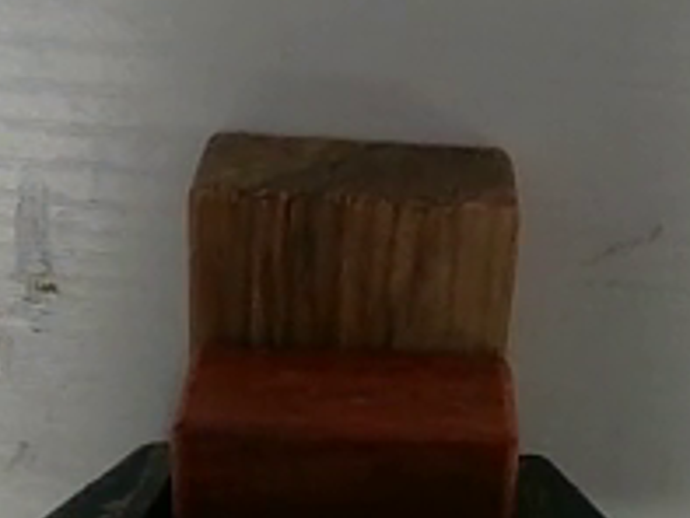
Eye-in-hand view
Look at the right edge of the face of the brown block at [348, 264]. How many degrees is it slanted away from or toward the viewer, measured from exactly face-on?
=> 3° toward.
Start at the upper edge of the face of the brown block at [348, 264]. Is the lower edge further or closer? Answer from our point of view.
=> Further.
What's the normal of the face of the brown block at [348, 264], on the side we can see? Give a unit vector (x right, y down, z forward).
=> (-0.05, 0.39, -0.92)
